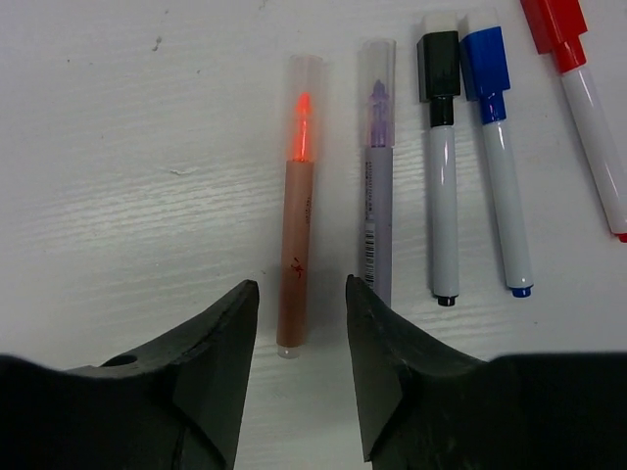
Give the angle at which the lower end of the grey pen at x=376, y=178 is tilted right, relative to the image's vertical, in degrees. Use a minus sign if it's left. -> 0
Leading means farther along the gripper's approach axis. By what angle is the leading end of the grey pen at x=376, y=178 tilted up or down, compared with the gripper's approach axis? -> 45° up.
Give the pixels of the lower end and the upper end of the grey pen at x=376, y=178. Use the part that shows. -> x=374, y=305 and x=377, y=39
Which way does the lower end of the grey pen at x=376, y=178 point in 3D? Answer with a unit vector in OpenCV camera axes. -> x=0.00, y=1.00, z=0.07
